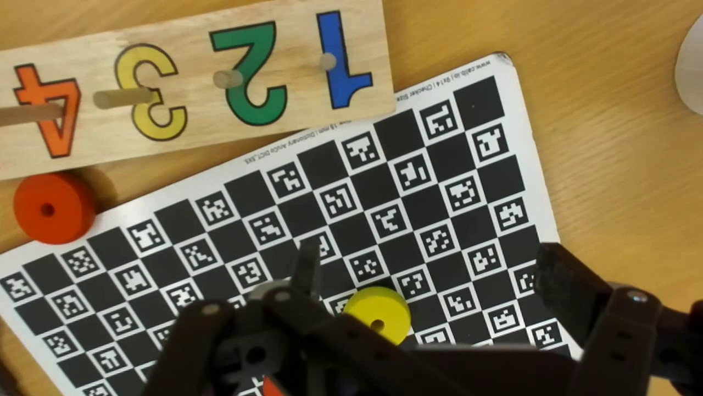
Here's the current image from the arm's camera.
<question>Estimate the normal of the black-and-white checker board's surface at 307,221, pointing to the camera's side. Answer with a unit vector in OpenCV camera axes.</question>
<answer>(0.00, 0.31, -0.95)</answer>
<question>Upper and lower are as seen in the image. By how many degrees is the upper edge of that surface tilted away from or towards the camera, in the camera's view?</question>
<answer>21 deg towards</answer>
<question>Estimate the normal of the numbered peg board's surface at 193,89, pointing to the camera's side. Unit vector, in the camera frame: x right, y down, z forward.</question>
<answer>(0.00, 0.32, -0.95)</answer>
